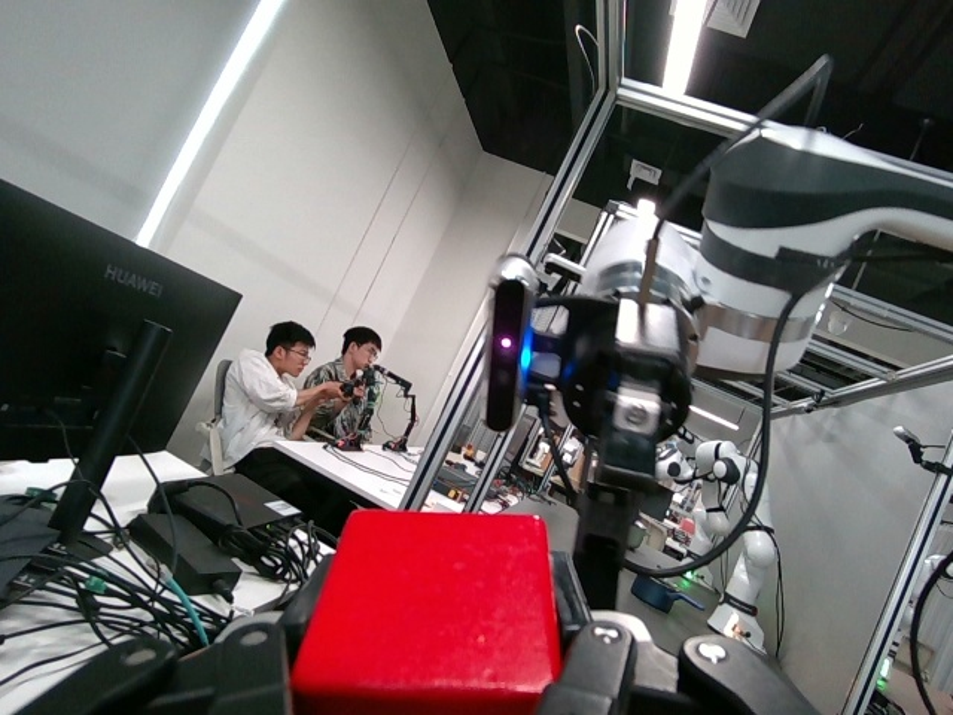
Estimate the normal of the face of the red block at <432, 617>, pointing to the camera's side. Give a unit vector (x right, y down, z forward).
x=0.02, y=-0.91, z=-0.41

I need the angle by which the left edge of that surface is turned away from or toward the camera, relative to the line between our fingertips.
2° toward

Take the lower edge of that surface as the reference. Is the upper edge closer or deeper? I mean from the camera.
Deeper

